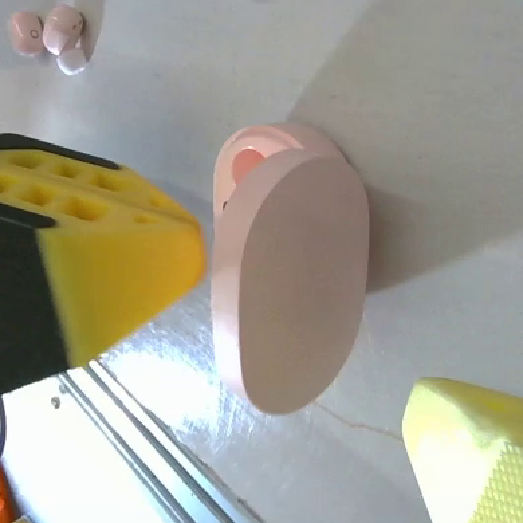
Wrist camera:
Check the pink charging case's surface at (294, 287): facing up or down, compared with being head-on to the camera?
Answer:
Down
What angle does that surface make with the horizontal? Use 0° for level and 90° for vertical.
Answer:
89°
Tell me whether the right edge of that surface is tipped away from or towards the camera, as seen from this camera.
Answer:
Away from the camera
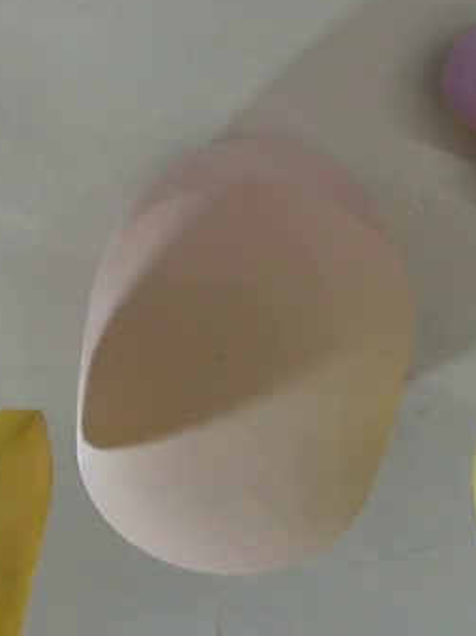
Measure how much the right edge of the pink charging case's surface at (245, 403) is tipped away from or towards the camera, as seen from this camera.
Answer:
3° towards the camera
